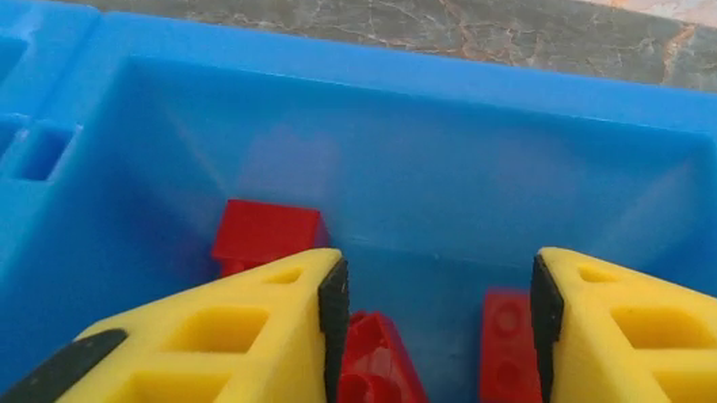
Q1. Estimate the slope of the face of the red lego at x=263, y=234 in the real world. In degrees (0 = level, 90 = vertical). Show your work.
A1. Normal (right, down, forward): (-0.05, -0.28, -0.96)
Up: (-0.06, -0.37, -0.93)
Result: 6°

